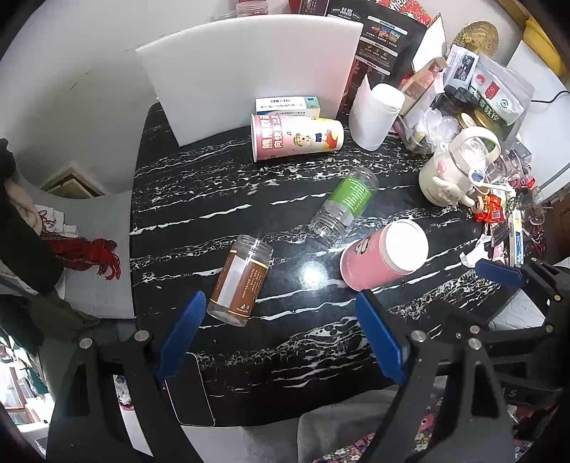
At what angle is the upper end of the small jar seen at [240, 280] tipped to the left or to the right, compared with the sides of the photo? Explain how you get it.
Ends: upper [255, 238]; lower [225, 322]
Result: 19 deg right.
